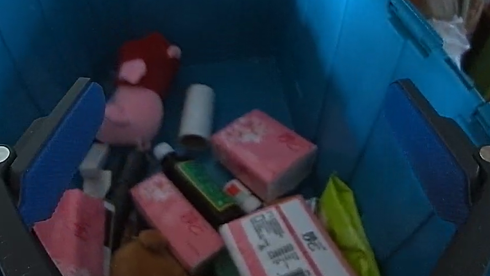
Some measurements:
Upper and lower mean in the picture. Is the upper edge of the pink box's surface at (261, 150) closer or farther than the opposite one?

farther

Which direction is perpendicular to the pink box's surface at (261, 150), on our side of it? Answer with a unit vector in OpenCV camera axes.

(-0.08, -0.68, -0.73)

